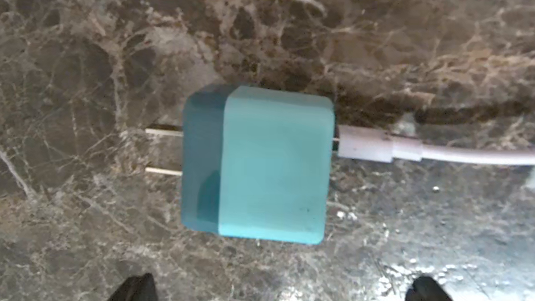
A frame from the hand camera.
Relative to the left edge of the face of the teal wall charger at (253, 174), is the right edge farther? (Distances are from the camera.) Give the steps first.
Normal (right, down, forward): (-0.12, 0.32, -0.94)
Result: no
